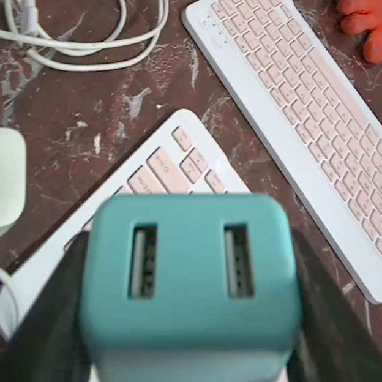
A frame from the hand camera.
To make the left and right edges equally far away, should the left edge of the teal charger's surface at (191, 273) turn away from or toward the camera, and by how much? turn it 2° away from the camera
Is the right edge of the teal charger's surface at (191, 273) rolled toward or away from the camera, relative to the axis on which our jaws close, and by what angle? 2° away from the camera
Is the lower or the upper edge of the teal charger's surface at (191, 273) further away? the upper edge
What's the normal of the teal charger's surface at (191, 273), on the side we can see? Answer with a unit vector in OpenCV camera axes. [0.03, -0.45, -0.89]
